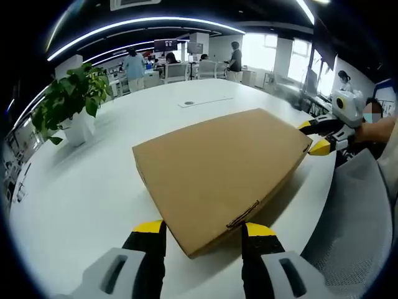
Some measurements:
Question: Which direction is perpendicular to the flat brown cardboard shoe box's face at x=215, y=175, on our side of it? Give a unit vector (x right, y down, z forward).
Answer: [0.00, -0.76, -0.65]

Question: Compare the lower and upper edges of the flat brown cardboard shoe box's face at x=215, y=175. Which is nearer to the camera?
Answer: Lower

